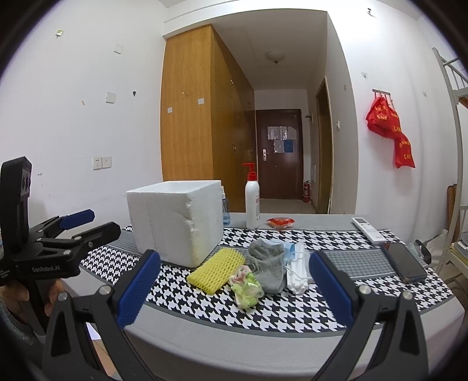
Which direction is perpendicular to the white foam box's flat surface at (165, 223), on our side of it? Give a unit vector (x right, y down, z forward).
x=-0.28, y=0.17, z=-0.95
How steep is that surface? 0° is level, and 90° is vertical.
89 deg
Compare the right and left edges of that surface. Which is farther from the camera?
The left edge
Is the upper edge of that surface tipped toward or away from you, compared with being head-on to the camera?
Toward me
